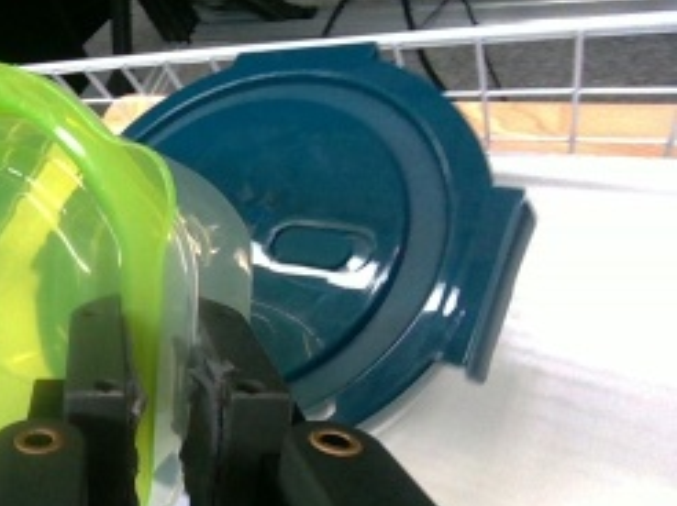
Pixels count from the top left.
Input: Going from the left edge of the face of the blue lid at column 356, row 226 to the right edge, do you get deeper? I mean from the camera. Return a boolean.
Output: false
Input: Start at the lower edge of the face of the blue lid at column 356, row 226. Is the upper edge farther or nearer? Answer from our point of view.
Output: farther
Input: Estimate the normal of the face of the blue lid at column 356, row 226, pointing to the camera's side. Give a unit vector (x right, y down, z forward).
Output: [-0.25, -0.48, -0.84]
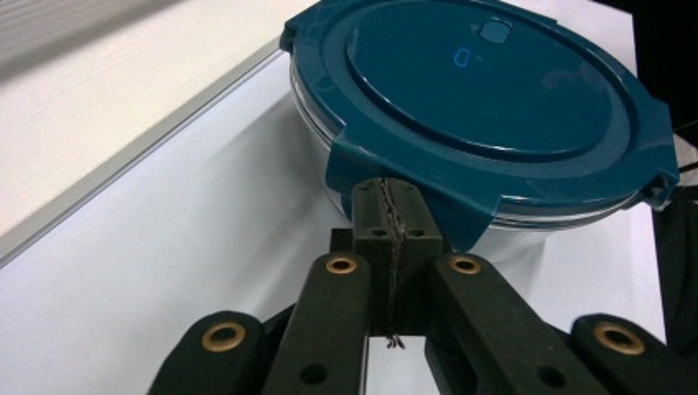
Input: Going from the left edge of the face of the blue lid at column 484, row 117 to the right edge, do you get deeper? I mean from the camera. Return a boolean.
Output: true
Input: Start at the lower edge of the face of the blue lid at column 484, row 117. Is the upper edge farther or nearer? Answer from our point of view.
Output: farther
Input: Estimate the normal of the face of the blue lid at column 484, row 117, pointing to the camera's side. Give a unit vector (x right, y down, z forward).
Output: [0.11, -0.57, -0.81]
